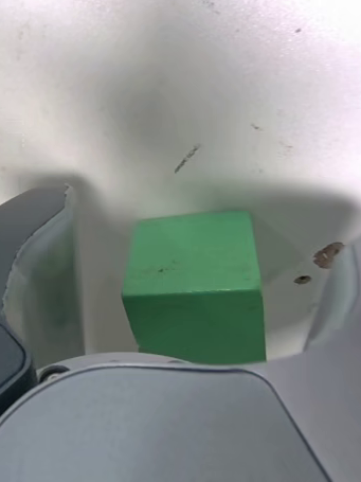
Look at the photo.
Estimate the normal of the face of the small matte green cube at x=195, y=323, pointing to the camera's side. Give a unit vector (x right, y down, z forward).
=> (0.00, 0.57, -0.82)
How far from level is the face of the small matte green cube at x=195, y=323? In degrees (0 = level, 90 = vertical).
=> 3 deg
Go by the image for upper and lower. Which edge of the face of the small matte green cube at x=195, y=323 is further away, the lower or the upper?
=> lower
